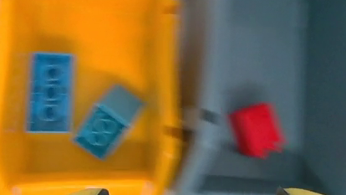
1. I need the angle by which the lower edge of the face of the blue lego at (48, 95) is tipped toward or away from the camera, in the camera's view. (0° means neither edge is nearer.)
Toward the camera by 9 degrees.
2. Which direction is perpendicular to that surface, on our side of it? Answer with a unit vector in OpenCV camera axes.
(0.22, -0.15, -0.97)
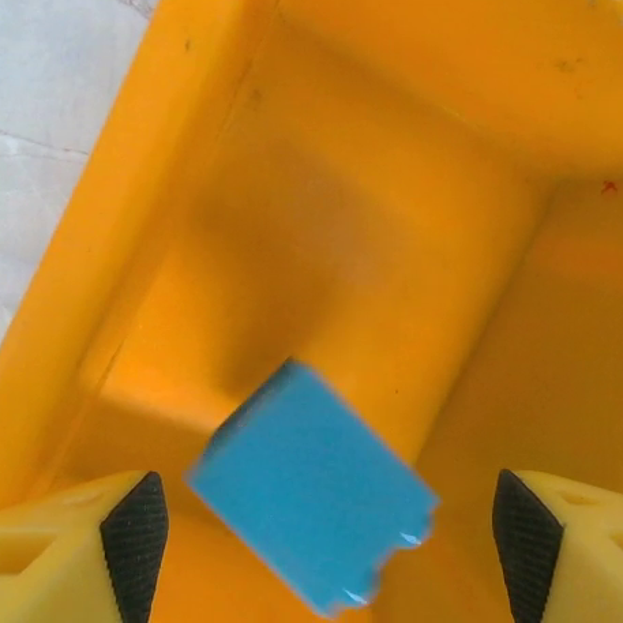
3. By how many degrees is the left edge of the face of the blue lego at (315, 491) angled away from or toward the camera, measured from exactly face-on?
Away from the camera by 1 degree.
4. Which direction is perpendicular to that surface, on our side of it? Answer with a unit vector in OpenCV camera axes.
(-0.02, -0.26, -0.97)
